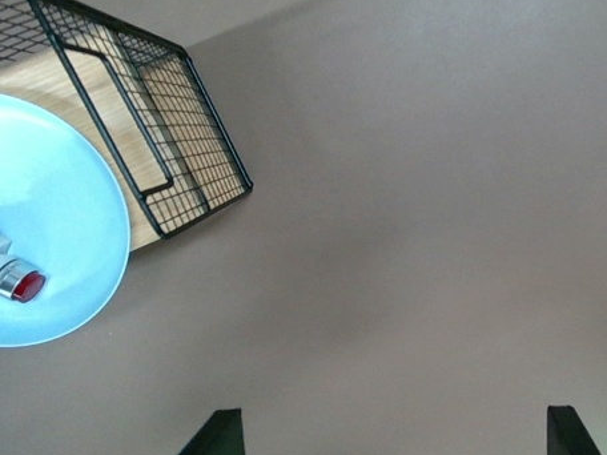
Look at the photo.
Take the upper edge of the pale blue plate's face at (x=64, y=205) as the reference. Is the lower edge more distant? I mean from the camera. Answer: yes
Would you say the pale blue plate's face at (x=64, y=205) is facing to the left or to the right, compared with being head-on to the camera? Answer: to the left
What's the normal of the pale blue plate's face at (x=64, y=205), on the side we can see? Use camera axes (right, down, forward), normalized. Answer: [-0.17, 0.26, -0.95]
